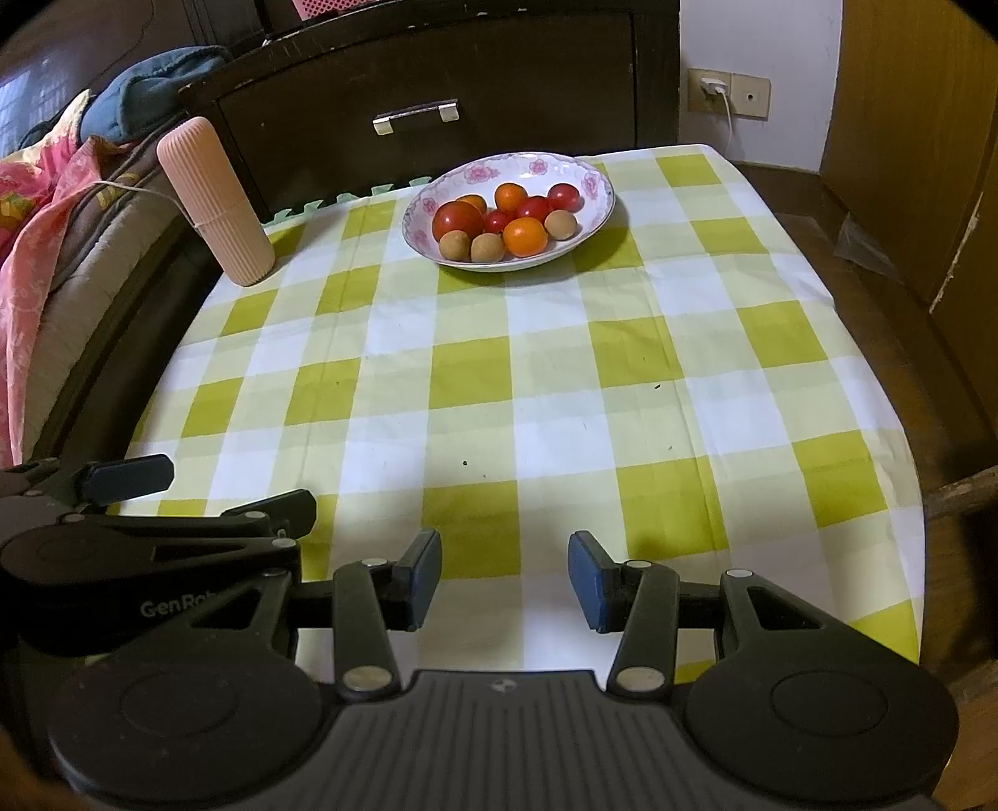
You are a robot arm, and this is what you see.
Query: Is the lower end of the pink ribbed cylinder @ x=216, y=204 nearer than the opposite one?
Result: Nope.
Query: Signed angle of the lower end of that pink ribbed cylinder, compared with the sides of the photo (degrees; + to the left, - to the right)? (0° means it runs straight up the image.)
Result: -28
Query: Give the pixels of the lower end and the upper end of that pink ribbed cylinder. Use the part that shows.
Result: x=259, y=280 and x=176, y=127
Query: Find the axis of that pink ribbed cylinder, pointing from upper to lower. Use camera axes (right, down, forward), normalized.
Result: (0.11, 0.56, 0.82)
